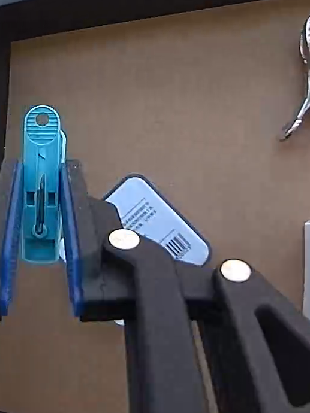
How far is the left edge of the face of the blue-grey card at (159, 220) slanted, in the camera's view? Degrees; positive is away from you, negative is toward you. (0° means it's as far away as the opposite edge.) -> 7
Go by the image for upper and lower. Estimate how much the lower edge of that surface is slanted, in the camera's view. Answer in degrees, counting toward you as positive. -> 2
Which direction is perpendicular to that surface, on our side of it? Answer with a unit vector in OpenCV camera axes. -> [-0.13, -0.07, -0.99]
